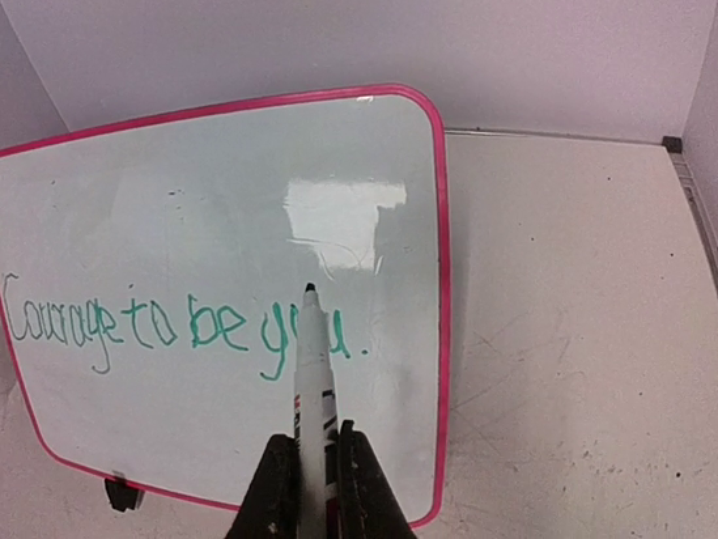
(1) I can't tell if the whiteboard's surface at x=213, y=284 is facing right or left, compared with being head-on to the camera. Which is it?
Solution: Left.
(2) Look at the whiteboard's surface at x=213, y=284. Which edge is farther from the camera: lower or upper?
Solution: The lower edge.
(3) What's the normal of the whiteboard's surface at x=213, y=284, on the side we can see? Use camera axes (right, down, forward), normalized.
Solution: x=-0.15, y=0.25, z=-0.96
